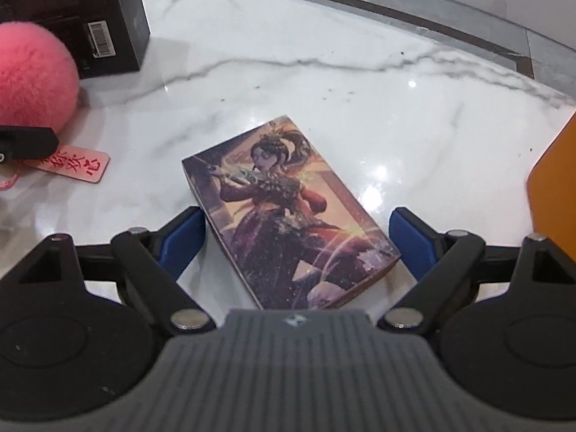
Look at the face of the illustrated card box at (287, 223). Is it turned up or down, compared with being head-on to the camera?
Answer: up
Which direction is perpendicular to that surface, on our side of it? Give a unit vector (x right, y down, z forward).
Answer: [0.00, -0.46, -0.89]
